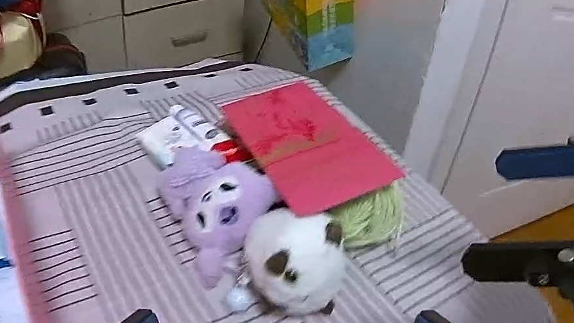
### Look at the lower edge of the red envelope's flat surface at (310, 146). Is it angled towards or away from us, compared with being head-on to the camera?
Towards

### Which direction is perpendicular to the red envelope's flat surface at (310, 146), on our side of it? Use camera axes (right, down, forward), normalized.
(-0.10, -0.79, -0.61)

